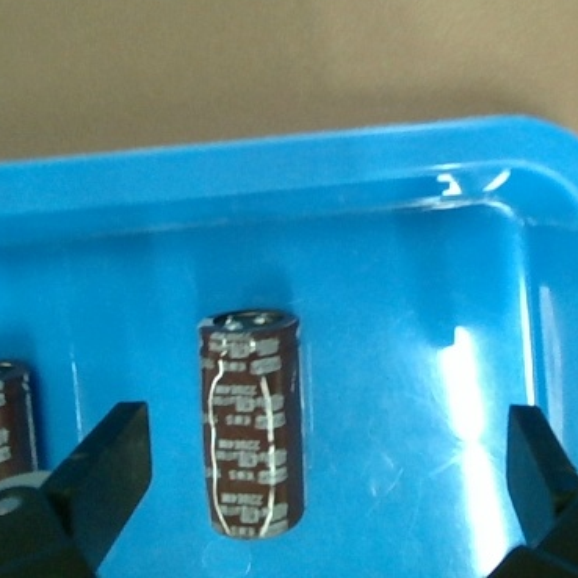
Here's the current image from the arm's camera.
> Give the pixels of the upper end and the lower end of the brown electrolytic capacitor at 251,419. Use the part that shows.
249,310 and 253,539
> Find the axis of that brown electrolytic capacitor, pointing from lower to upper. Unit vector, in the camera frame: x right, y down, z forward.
[-0.02, -0.99, -0.15]
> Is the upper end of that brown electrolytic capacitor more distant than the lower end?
no
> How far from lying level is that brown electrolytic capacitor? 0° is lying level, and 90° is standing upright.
2 deg
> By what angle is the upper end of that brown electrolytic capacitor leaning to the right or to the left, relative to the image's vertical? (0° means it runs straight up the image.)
to the left by 1 deg
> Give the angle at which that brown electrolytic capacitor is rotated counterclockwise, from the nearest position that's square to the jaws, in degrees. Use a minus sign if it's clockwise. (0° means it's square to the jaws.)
0
